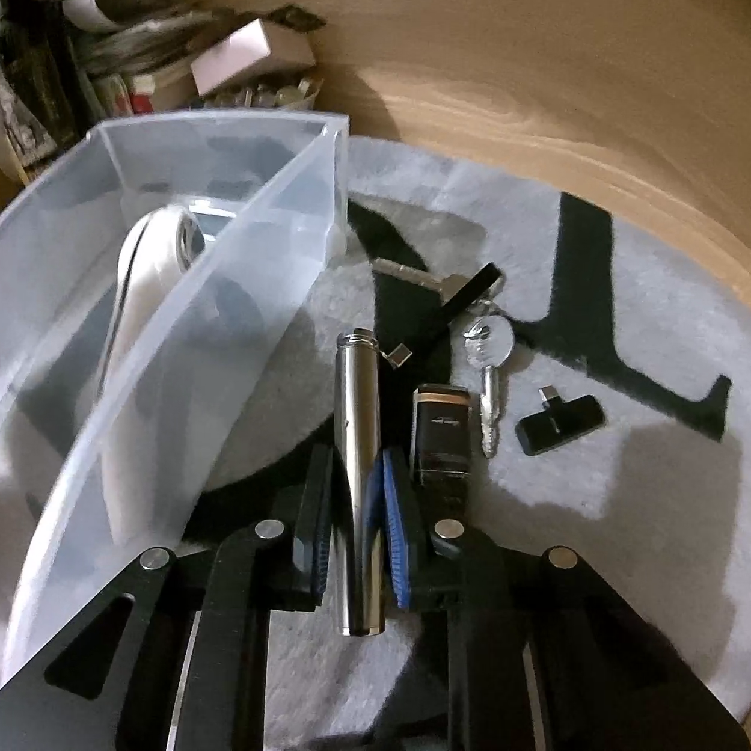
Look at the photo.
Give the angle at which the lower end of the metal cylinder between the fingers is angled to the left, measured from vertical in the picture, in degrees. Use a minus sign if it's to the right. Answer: 0
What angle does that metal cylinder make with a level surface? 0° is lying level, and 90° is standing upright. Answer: 2°
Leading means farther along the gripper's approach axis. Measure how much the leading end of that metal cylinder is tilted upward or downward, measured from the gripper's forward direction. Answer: upward by 49°
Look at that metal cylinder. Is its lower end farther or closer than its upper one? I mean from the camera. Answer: closer
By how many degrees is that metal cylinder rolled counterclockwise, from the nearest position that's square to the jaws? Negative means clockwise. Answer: 0
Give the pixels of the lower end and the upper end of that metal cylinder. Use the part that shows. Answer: (x=357, y=636) and (x=356, y=328)
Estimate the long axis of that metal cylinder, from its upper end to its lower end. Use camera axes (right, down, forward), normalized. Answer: x=0.03, y=0.91, z=-0.42
